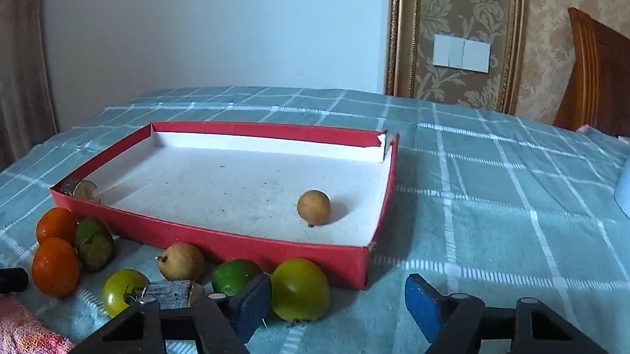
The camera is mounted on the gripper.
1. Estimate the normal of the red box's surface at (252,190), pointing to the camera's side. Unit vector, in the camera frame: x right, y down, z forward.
(-0.01, -0.87, -0.50)
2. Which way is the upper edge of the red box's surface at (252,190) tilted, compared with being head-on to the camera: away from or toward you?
away
